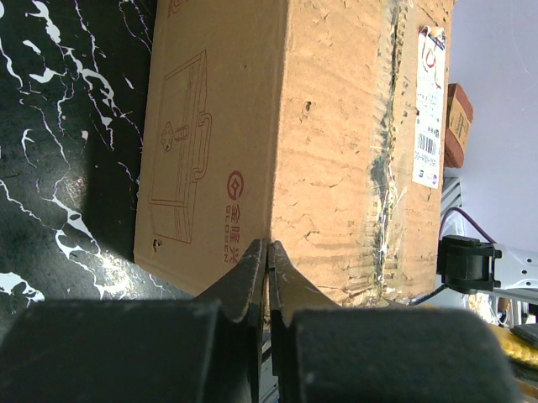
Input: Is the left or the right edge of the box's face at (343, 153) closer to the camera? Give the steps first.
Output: Normal (right, down, forward): x=0.65, y=0.03, z=-0.76
Result: the left edge
